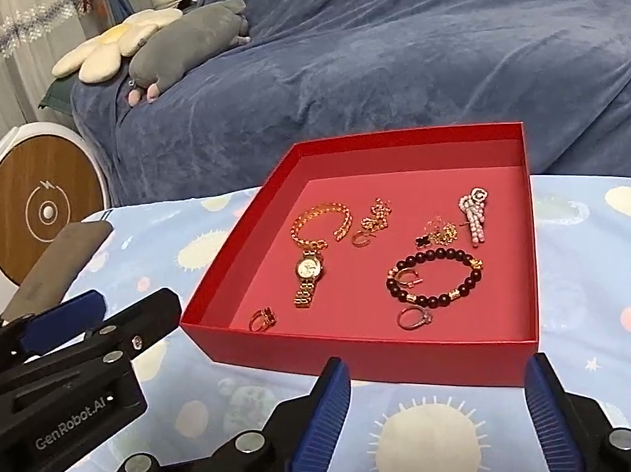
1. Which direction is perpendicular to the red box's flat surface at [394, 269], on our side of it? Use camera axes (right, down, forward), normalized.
x=-0.34, y=-0.73, z=-0.59
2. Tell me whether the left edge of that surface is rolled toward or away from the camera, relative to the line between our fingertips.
away
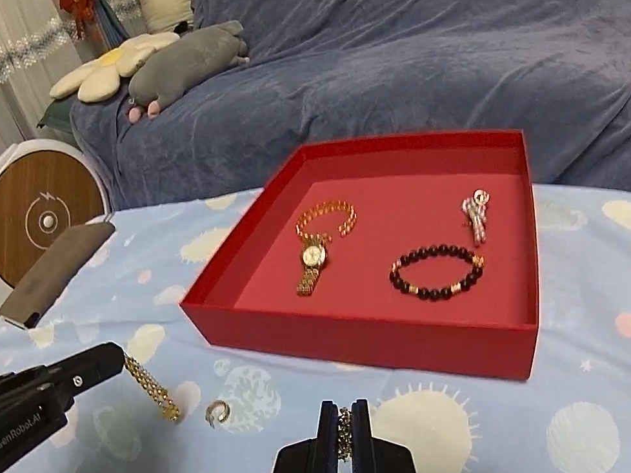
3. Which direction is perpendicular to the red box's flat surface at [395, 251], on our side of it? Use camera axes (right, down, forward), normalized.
x=-0.31, y=-0.77, z=-0.56
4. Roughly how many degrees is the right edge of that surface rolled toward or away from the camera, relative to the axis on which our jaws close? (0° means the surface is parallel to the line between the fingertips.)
toward by 16°
